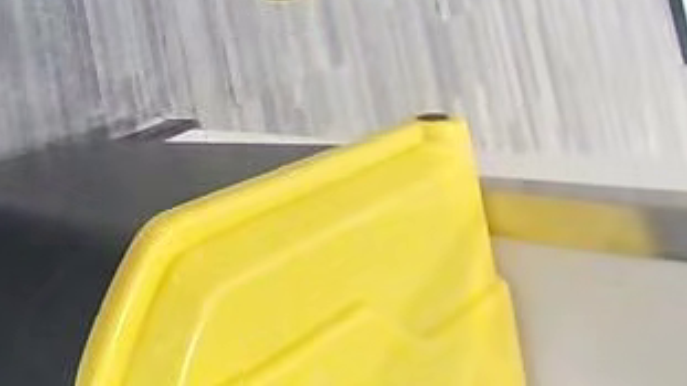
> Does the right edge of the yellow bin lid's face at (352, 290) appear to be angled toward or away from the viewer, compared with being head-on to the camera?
Away from the viewer.
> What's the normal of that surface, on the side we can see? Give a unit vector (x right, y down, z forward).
[0.78, 0.05, -0.62]
